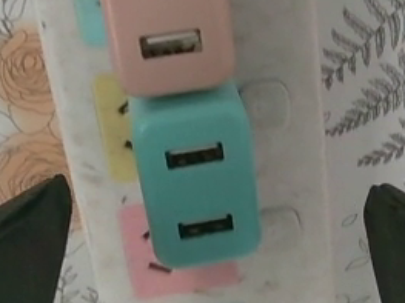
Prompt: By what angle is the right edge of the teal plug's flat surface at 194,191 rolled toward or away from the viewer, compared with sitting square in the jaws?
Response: Away by 7 deg

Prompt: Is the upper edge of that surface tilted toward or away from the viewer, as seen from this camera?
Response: Toward

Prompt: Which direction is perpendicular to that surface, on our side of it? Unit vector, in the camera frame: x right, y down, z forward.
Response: (0.09, 0.38, -0.92)

